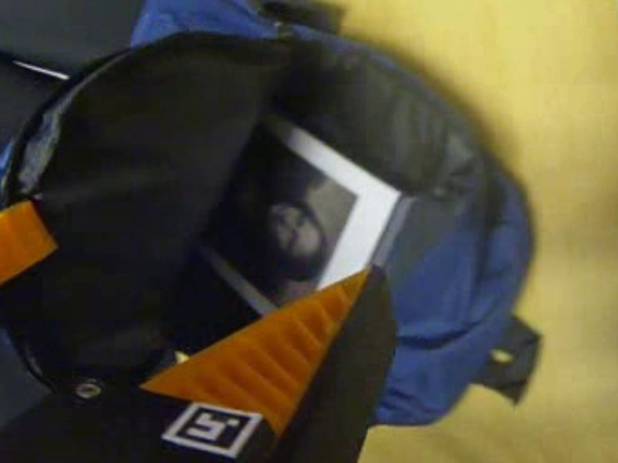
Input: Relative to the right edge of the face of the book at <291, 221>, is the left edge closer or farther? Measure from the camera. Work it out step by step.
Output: Normal (right, down, forward): (-0.67, 0.08, -0.74)
Result: farther
